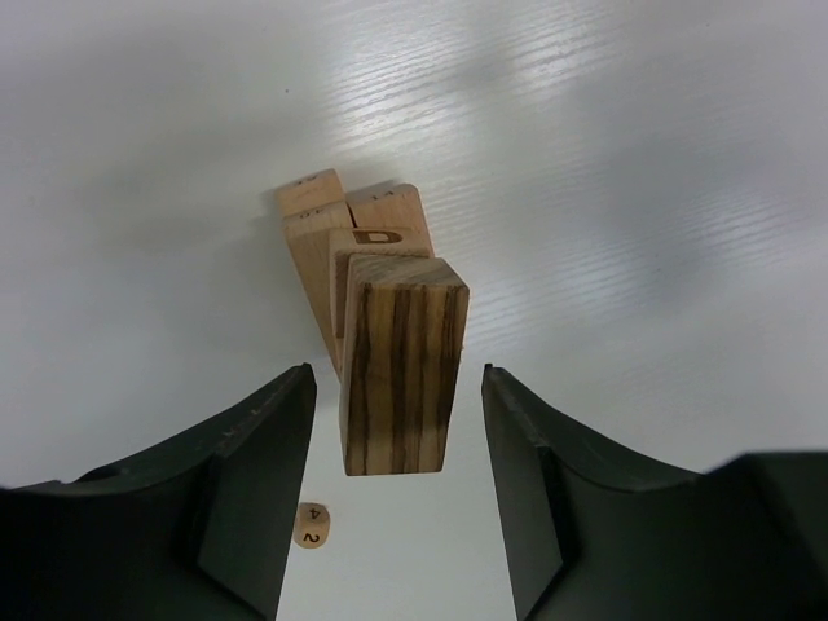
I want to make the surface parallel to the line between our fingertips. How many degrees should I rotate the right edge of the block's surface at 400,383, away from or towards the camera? turn it 9 degrees towards the camera
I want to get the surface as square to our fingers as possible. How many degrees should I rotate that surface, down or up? turn it 30 degrees down
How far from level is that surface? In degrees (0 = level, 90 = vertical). 3 degrees
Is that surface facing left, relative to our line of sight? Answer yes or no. no
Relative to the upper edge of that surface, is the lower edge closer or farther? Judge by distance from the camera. farther
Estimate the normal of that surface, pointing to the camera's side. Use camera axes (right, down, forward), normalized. (0.16, 0.34, -0.93)
